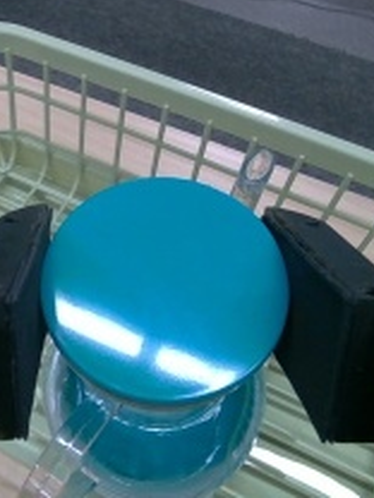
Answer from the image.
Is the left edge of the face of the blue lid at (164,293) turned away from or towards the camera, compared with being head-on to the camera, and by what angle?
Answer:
Towards by 4 degrees.
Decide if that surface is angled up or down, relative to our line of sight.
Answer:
Up.
